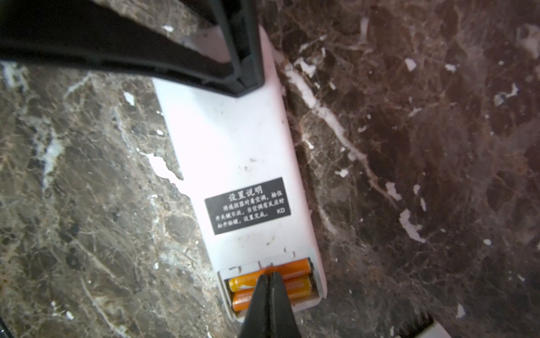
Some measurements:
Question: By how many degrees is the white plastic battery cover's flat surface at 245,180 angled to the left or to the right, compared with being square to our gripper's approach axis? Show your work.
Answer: Normal (right, down, forward): x=-0.01, y=0.09, z=-1.00
Fingers: x=-0.02, y=-0.42, z=0.91
Result: left by 2 degrees

